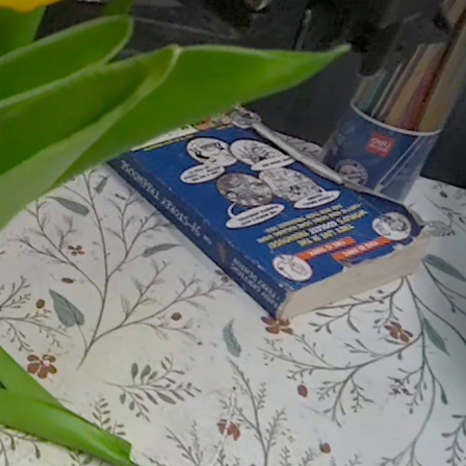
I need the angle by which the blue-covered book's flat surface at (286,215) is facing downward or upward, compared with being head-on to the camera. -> Up by 54°.
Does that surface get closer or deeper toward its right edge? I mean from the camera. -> Deeper.
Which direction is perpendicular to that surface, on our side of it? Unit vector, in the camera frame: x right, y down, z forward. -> (0.23, -0.76, -0.61)
